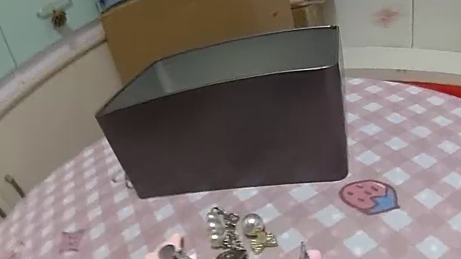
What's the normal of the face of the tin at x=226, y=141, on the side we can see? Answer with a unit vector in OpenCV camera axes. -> [-0.24, 0.52, -0.82]
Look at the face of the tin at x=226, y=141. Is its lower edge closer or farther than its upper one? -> Farther
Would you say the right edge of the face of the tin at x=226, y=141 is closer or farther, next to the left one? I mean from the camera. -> Closer
